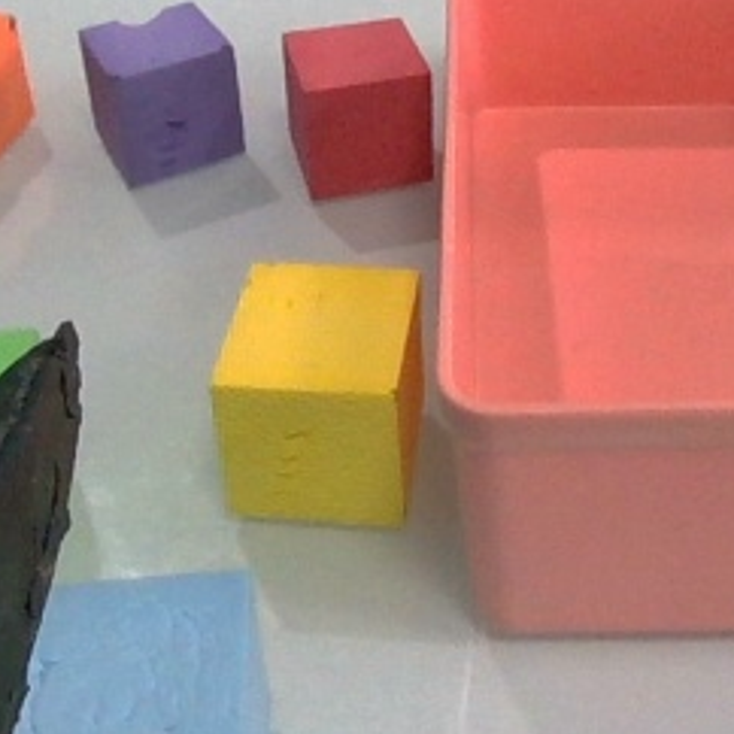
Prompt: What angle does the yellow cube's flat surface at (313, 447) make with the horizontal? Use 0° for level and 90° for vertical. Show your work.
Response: Normal (right, down, forward): (-0.16, 0.68, -0.72)
Up: (-0.05, -0.73, -0.68)
Result: 90 degrees

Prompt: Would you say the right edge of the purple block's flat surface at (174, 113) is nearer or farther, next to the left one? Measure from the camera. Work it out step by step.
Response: Normal (right, down, forward): (0.46, 0.61, -0.64)
Result: Farther

